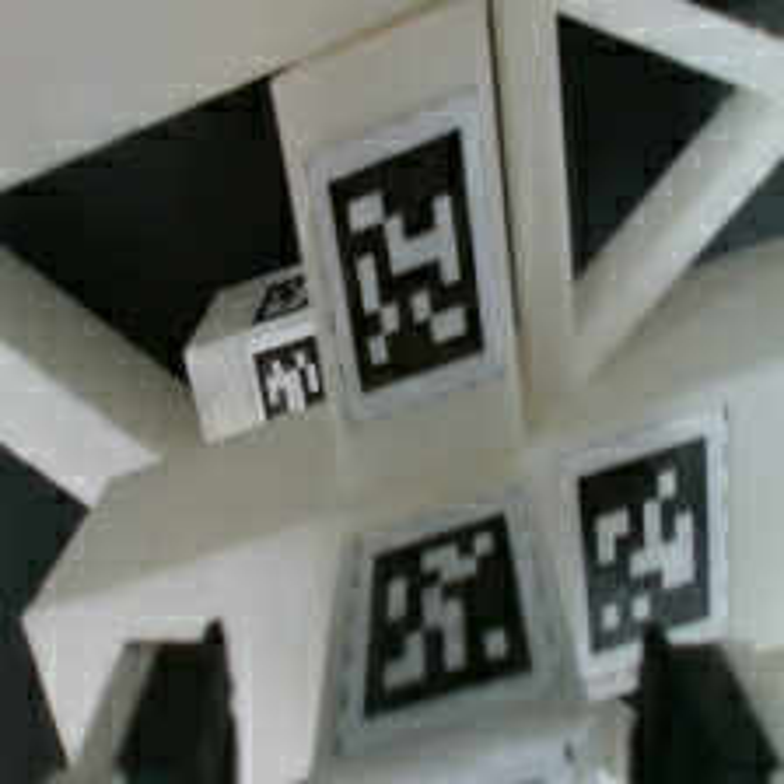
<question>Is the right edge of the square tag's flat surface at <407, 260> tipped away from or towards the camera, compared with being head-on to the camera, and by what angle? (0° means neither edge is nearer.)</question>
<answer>2 deg towards.</answer>
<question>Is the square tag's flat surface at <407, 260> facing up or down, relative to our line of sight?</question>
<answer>Down.</answer>
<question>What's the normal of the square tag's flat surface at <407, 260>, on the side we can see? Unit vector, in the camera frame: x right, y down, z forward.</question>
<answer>[-0.05, 0.40, -0.92]</answer>
